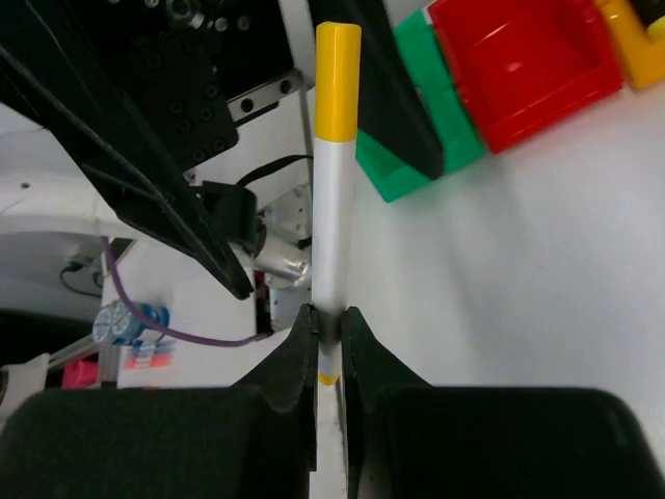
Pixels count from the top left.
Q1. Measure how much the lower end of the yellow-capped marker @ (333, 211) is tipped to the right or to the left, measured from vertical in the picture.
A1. 2 degrees left

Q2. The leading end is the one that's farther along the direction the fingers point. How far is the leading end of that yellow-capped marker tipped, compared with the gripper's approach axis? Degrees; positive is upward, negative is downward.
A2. 66

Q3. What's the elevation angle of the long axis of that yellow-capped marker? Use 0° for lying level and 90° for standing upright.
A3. 33 degrees

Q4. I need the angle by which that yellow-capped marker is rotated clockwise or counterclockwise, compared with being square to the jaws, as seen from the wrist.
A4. 3 degrees CW

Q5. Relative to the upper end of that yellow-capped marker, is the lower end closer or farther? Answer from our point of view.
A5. farther

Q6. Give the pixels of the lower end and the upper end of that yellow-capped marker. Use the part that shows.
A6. (326, 384) and (340, 23)

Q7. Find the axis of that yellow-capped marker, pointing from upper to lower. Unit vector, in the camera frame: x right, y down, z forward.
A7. (-0.03, 0.91, 0.41)

